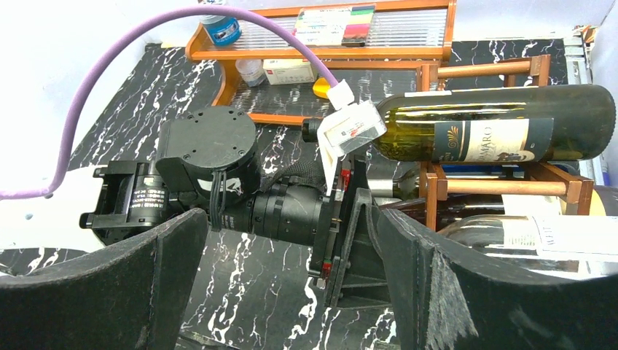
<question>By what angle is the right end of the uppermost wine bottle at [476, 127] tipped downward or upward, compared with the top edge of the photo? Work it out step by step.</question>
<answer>Ends: right [615, 119]; left [373, 132]
Result: 3 degrees upward</answer>
